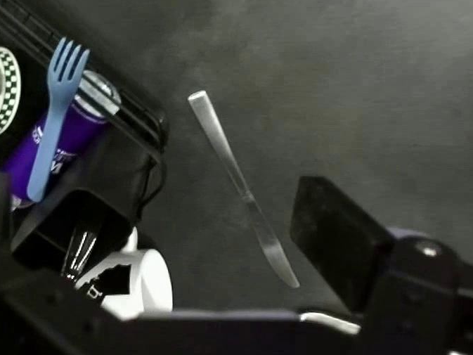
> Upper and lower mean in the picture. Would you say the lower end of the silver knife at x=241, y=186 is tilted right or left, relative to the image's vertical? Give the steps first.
Ends: lower x=292, y=288; upper x=194, y=92
Result: right
